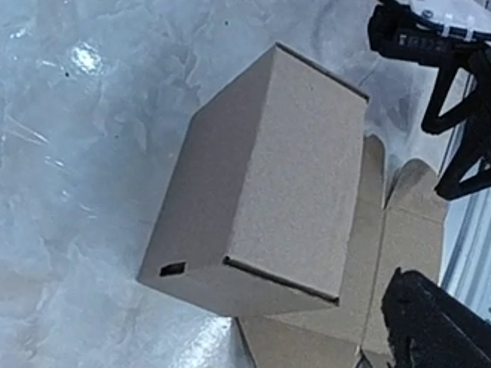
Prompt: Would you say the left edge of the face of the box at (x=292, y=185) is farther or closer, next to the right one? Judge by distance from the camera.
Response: closer

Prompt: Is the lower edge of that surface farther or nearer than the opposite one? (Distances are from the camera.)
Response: nearer

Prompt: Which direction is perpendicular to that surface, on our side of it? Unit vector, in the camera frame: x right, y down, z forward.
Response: x=0.47, y=-0.25, z=-0.85

